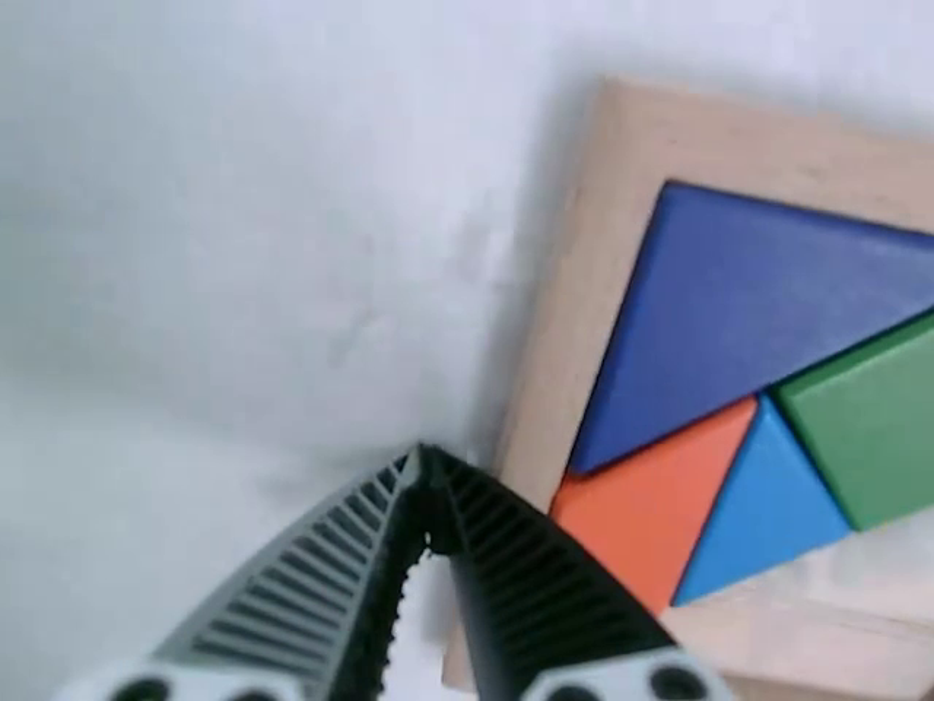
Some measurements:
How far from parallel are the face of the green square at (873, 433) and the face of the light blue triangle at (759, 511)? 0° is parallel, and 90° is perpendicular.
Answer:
0°
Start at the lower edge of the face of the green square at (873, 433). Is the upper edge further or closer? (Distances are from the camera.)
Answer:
Closer
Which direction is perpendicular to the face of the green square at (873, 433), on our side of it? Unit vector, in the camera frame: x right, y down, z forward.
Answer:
(-0.05, 0.52, -0.86)
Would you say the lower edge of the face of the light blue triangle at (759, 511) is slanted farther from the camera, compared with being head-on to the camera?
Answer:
Yes
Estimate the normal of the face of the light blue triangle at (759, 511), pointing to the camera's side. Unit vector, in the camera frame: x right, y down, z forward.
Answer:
(-0.05, 0.51, -0.86)
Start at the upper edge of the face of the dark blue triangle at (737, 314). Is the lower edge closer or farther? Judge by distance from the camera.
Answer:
Farther
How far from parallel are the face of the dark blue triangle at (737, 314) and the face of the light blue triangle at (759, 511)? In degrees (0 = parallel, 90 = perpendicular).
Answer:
1°
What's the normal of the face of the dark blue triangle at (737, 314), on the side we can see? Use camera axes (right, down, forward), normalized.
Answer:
(-0.03, 0.51, -0.86)
